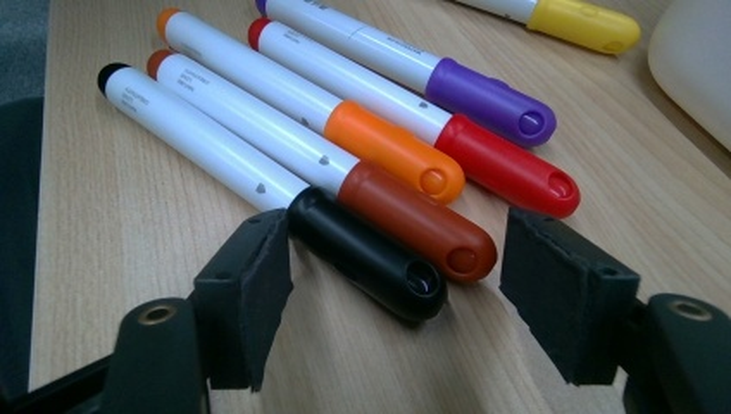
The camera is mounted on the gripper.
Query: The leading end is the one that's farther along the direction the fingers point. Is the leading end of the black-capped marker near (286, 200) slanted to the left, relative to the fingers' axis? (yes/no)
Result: yes
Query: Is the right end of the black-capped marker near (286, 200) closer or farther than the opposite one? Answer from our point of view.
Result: closer
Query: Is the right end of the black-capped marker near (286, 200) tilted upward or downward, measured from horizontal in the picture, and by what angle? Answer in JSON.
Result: {"direction": "down", "degrees": 36}
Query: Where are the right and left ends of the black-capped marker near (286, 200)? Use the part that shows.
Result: (439, 310) and (104, 67)
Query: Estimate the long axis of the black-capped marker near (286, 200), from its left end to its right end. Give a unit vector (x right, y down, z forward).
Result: [0.79, 0.53, -0.30]
